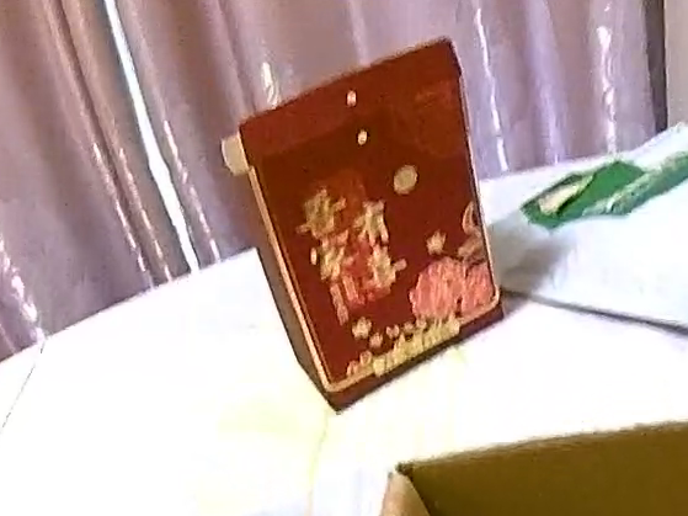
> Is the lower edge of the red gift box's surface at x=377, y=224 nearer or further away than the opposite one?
further away
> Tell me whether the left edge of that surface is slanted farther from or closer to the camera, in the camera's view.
closer
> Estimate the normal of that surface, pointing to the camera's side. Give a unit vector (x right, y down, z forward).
[0.32, 0.32, -0.89]
